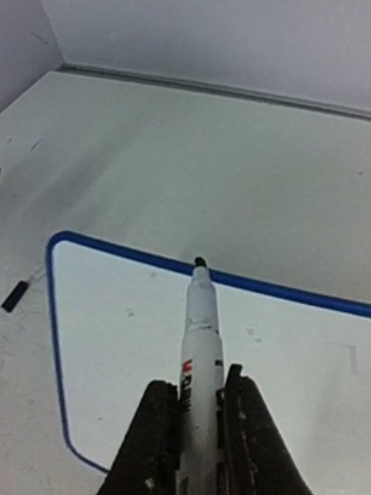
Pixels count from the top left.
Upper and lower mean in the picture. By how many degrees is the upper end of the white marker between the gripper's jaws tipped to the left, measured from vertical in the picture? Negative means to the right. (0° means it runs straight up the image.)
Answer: -1
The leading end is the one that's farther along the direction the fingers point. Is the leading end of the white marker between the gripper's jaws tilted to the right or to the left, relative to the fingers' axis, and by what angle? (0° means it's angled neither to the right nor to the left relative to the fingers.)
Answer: To the right by 1 degree
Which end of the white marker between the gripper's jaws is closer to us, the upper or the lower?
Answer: The lower end
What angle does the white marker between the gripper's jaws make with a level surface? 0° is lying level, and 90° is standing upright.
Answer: 21 degrees
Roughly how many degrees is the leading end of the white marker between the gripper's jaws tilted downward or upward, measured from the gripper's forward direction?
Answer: Downward by 7 degrees
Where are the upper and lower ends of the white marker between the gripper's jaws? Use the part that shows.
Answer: 201,258 and 198,494
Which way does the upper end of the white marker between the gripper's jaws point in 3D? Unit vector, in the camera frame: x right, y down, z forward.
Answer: x=0.04, y=-0.50, z=0.86
